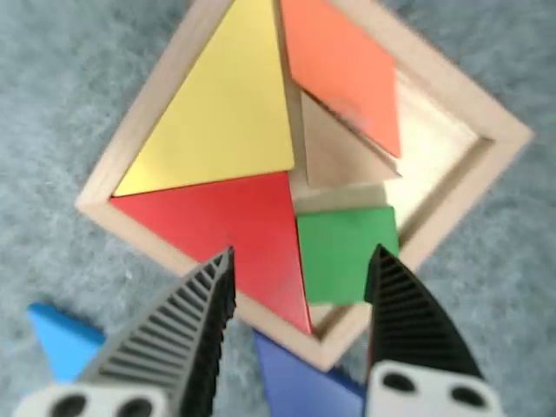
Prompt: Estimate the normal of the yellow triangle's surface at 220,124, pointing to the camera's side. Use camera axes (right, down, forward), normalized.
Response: (-0.09, 0.42, -0.90)

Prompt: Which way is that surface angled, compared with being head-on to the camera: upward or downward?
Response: down

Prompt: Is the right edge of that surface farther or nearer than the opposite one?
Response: nearer

